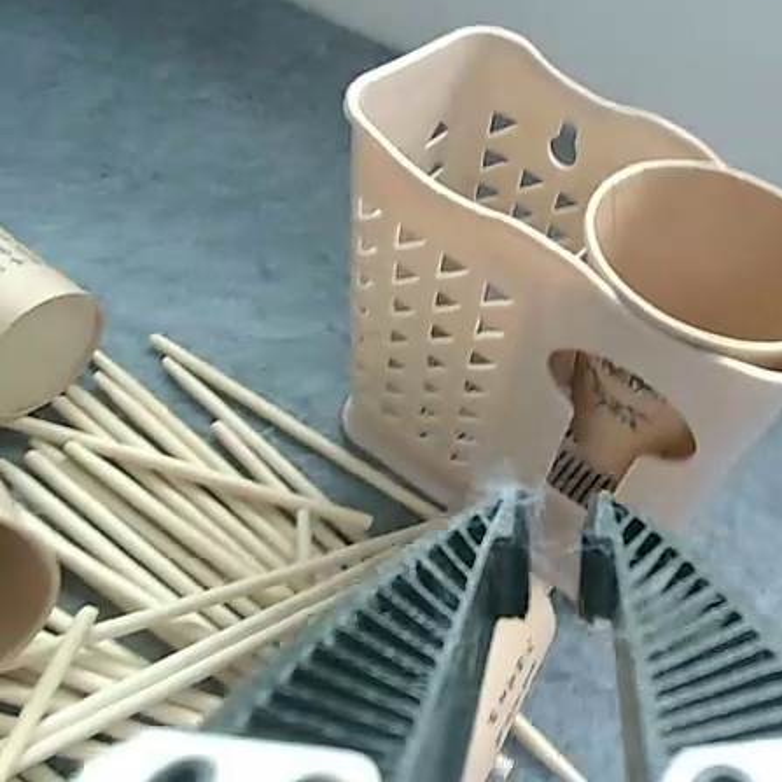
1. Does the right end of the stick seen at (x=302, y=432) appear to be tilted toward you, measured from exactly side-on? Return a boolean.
True
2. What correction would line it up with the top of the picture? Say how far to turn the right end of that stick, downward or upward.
Turn it up by 32 degrees.
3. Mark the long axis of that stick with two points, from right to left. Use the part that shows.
(x=440, y=518) and (x=149, y=338)
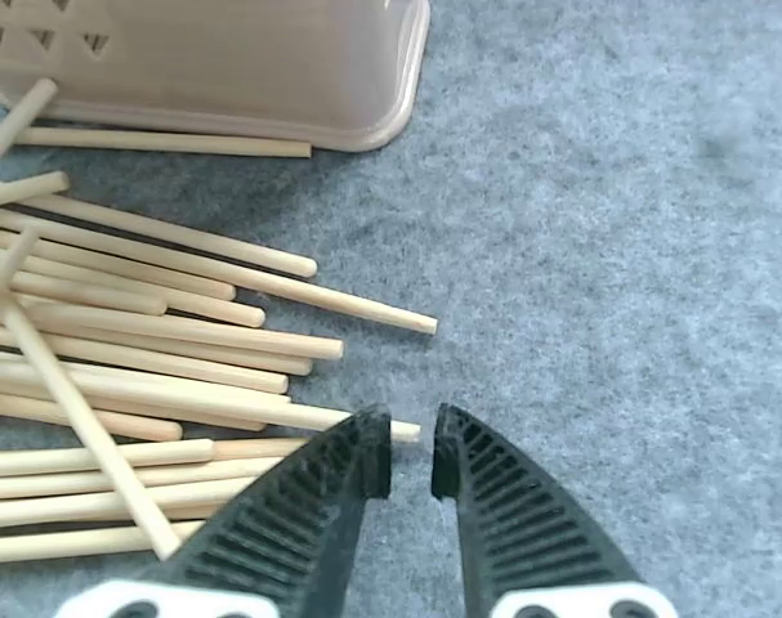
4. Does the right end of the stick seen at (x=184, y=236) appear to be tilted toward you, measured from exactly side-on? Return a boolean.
True
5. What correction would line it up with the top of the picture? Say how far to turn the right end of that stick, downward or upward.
Turn it up by 14 degrees.
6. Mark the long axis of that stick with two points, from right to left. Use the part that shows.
(x=316, y=270) and (x=25, y=195)
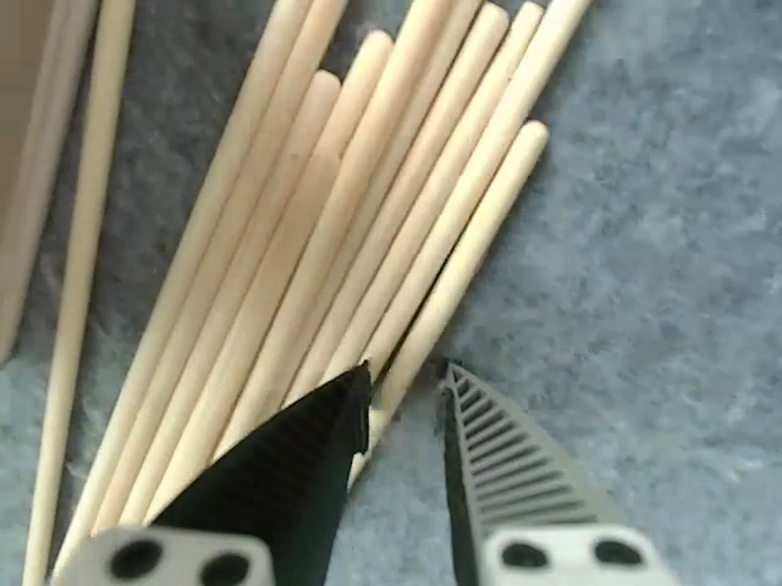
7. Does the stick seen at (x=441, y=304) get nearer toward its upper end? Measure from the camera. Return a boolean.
True
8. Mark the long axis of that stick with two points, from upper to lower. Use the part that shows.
(x=540, y=123) and (x=344, y=481)
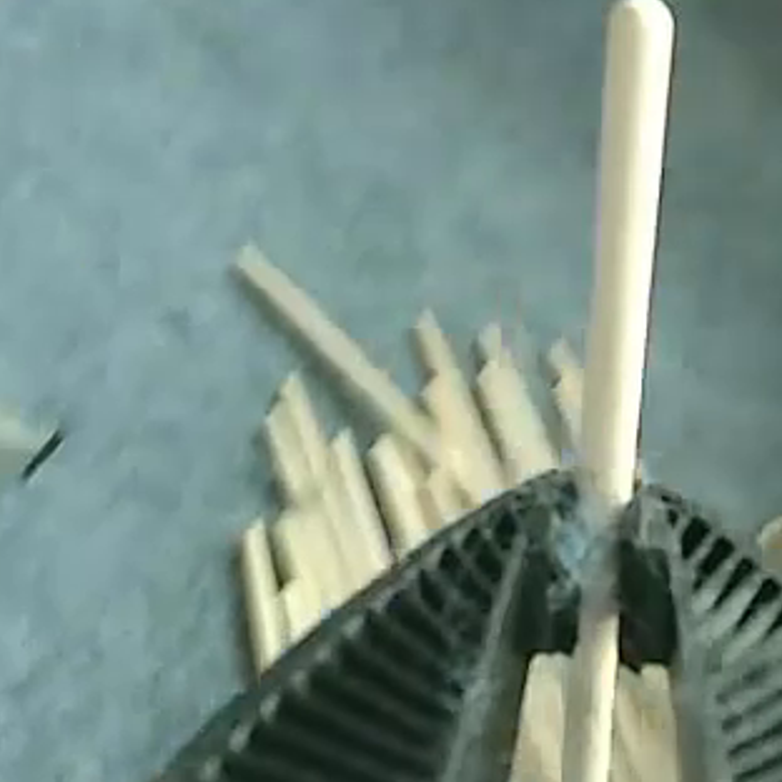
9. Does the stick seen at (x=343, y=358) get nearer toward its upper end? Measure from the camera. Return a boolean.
False
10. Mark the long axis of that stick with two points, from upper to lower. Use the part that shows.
(x=241, y=251) and (x=441, y=460)
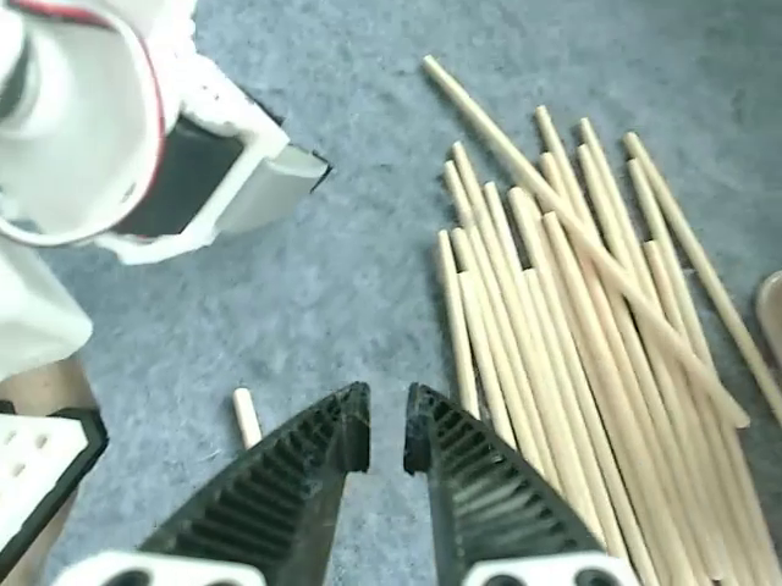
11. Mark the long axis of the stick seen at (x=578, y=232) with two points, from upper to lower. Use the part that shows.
(x=426, y=57) and (x=746, y=425)
